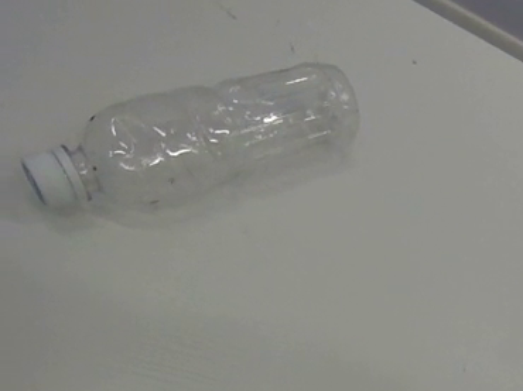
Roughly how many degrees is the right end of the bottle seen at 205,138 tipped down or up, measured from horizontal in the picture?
up by 17 degrees
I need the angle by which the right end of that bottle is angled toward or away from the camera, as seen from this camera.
away from the camera by 20 degrees
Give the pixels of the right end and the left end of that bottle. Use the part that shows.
352,93 and 34,190
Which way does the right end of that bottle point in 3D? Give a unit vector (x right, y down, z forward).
x=0.86, y=-0.36, z=0.36
